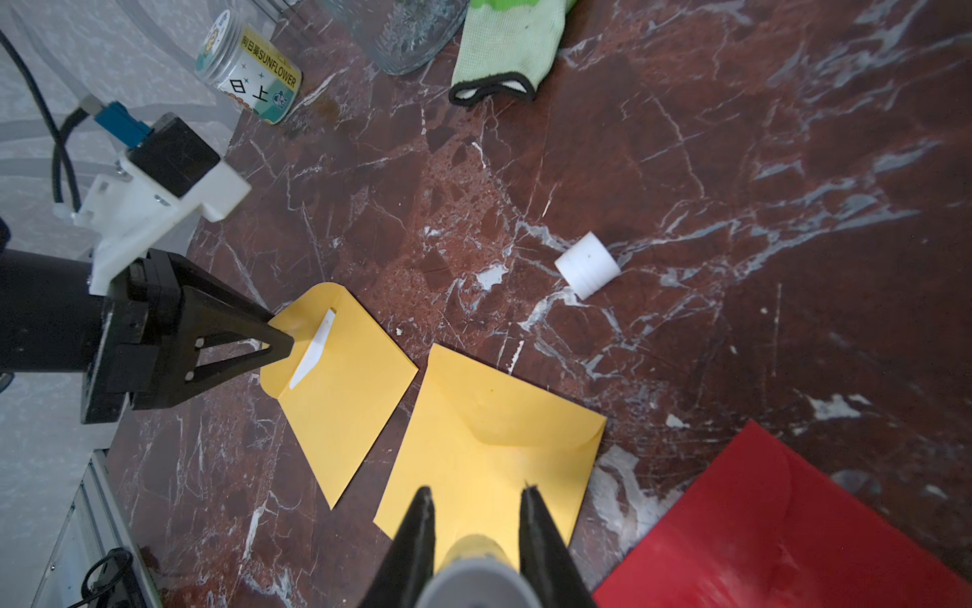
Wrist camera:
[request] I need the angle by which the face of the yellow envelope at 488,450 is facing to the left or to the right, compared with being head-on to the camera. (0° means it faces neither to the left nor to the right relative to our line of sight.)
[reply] Left by 29°
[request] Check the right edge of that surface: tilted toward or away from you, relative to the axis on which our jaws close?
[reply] Toward
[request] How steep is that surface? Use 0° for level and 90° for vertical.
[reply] 0°
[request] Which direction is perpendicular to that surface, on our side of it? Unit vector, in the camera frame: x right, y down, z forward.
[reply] [-0.49, -0.27, -0.83]
